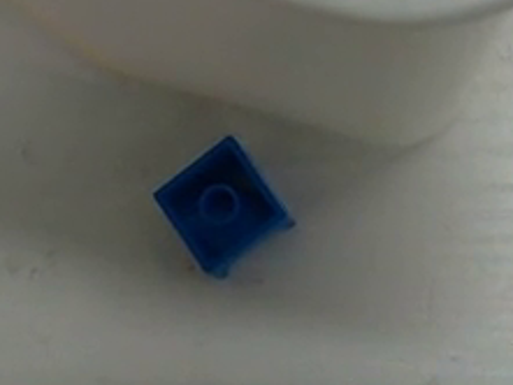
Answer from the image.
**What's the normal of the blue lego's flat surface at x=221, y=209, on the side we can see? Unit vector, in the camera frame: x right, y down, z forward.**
x=-0.17, y=-0.15, z=-0.97

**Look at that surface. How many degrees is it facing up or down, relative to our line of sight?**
8 deg up

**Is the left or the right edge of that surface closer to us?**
right

